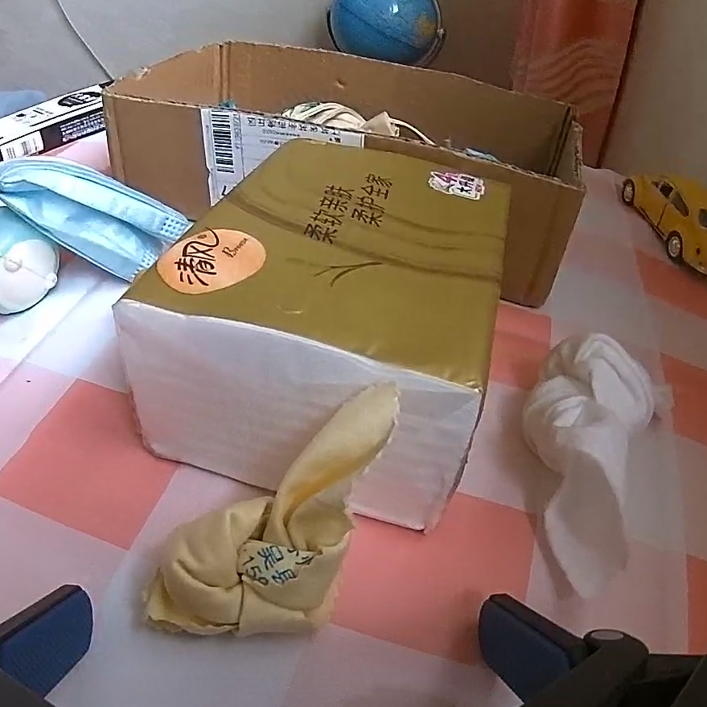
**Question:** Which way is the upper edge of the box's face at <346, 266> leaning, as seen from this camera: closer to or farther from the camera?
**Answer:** Farther

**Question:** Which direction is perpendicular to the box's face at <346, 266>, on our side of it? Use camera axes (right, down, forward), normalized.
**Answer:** [0.10, -0.75, -0.66]

